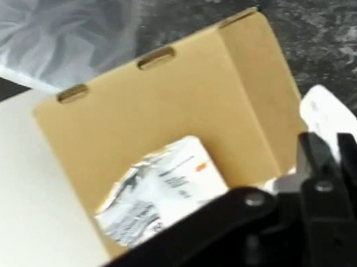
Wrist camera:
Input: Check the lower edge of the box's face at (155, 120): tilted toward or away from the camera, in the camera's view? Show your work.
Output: Normal (right, down, forward): (-0.51, 0.38, -0.77)
Result: Away.
